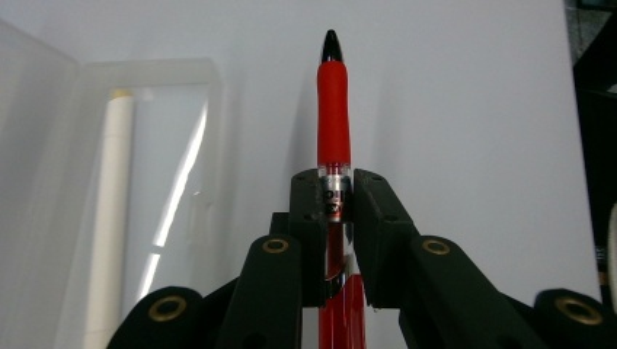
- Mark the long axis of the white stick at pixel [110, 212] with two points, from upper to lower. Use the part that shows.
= [120, 89] and [100, 348]
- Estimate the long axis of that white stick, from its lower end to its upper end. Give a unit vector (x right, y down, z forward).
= [-0.13, -0.94, 0.32]
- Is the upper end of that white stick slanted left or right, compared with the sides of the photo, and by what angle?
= Right by 4 degrees.
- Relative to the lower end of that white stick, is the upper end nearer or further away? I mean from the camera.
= Further away.
